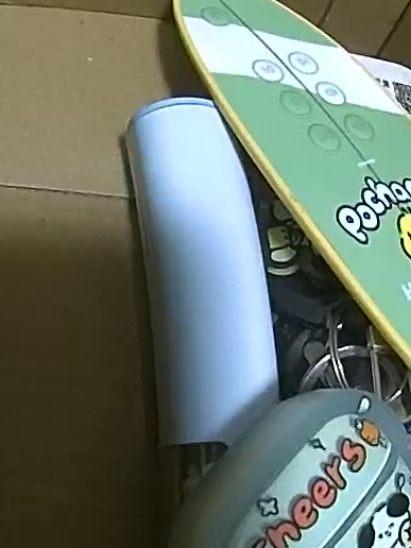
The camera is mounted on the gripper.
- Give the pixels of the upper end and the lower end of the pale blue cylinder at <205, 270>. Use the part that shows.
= <178, 98> and <215, 445>
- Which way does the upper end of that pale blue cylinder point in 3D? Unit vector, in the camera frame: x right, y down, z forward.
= (-0.09, -0.96, 0.26)
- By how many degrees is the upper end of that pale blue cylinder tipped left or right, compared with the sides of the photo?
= left by 6°
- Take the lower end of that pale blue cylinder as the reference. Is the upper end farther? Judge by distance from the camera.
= yes
